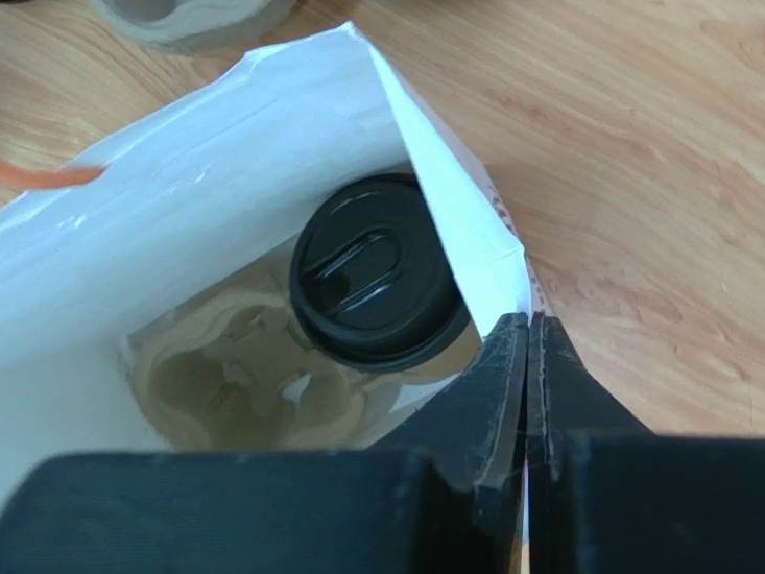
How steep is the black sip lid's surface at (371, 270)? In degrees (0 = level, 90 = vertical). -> 17 degrees
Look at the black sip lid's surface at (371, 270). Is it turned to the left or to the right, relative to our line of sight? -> left
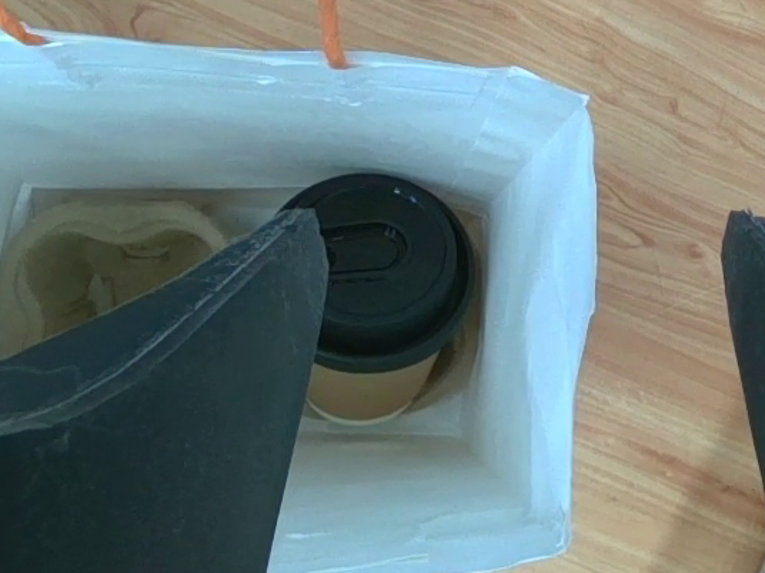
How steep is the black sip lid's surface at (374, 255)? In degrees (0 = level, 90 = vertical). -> 21 degrees
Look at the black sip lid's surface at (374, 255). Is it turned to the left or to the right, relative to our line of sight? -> left
